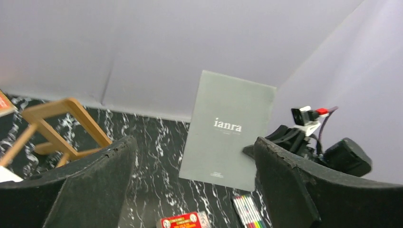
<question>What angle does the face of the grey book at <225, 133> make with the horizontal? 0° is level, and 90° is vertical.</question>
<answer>58 degrees</answer>
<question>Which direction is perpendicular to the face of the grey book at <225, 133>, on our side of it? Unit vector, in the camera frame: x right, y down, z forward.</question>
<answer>[0.07, 0.07, -1.00]</answer>
